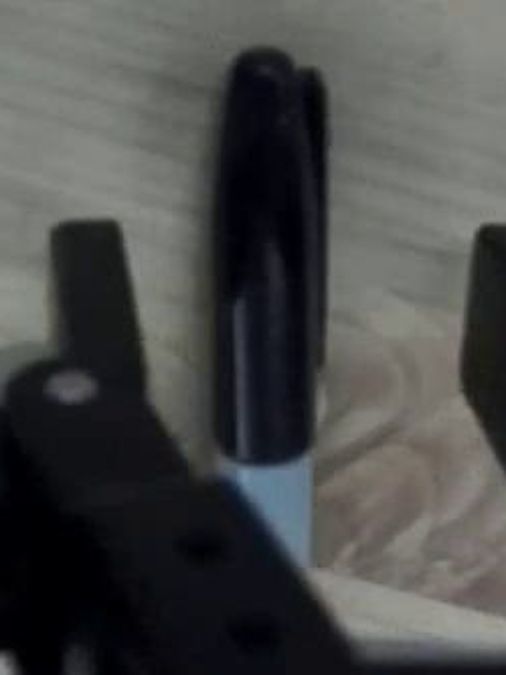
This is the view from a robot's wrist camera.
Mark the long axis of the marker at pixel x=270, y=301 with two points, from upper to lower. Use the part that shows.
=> x=270, y=49 and x=270, y=561
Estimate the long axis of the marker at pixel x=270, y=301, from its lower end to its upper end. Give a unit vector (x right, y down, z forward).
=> x=0.00, y=-0.89, z=-0.46
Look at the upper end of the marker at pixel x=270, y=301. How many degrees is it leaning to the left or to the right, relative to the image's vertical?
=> 0 degrees.
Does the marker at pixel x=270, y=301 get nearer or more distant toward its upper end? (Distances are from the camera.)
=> Nearer.
